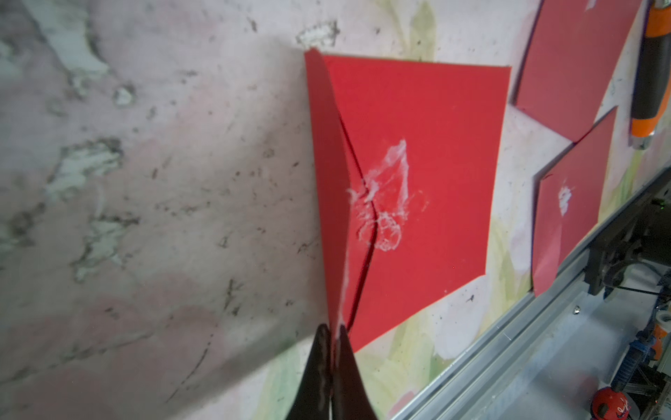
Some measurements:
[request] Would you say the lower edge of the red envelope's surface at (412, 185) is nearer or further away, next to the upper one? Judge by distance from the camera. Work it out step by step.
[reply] Normal (right, down, forward): x=0.48, y=0.28, z=-0.83
Result: further away
